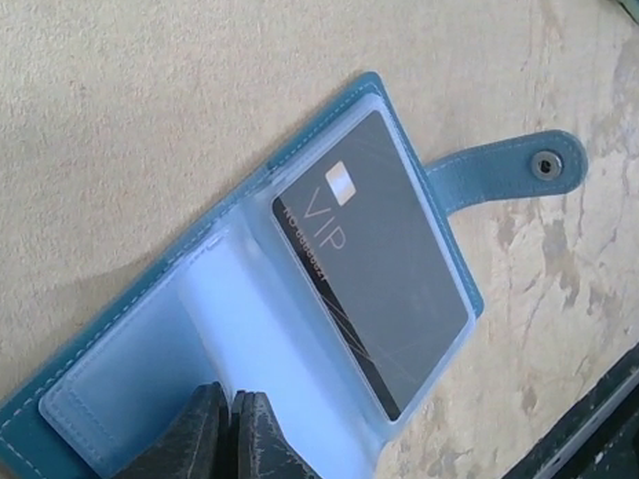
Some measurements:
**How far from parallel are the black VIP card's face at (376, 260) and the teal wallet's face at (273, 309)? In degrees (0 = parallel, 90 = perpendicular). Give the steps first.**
Normal (right, down, forward): (0.68, -0.06, -0.73)
Other normal: (0.66, -0.05, -0.75)
Result: 1 deg.

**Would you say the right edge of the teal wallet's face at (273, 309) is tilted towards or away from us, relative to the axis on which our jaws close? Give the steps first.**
Normal (right, down, forward): (0.66, -0.05, -0.75)
Line between the fingertips: (1.00, 0.01, 0.10)
Result: Away from us.

